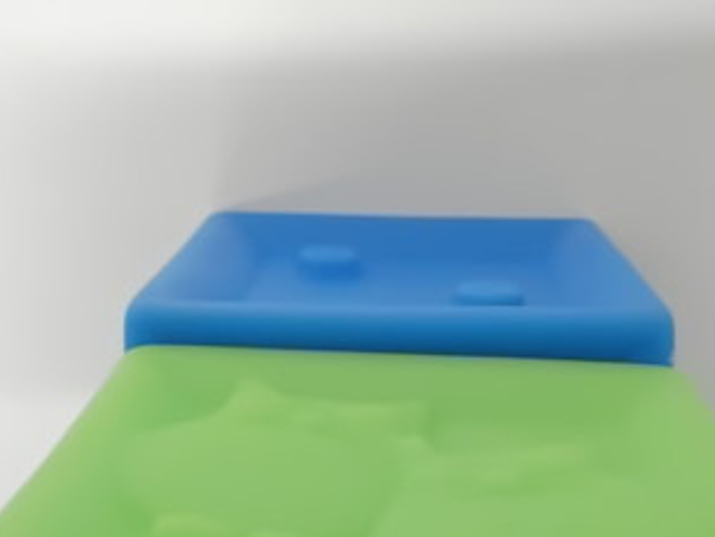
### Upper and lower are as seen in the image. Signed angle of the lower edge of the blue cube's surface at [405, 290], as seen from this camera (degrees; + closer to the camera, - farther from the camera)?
76

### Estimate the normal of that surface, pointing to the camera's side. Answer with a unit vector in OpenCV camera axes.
(0.00, -0.97, -0.23)

